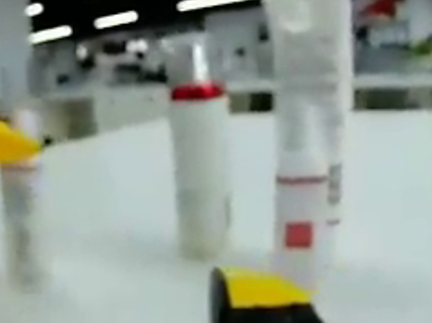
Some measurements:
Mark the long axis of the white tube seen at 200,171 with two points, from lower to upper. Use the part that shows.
202,259 and 195,83
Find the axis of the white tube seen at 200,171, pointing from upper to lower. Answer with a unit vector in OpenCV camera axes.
[0.04, 0.98, 0.21]
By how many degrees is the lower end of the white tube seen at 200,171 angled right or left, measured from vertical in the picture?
2 degrees right
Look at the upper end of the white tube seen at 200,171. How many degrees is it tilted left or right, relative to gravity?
0 degrees
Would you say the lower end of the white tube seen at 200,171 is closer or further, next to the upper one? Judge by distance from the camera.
further
